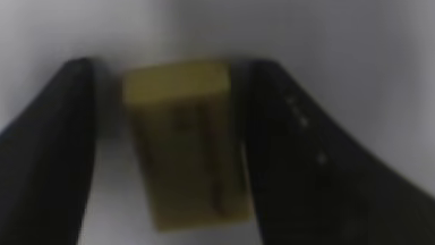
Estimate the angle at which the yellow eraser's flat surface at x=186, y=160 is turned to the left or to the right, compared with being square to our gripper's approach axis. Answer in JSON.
{"direction": "right", "degrees": 1}
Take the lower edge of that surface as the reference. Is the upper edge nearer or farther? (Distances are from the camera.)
Nearer
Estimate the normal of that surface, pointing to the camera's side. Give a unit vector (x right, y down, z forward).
[0.10, 0.58, -0.81]
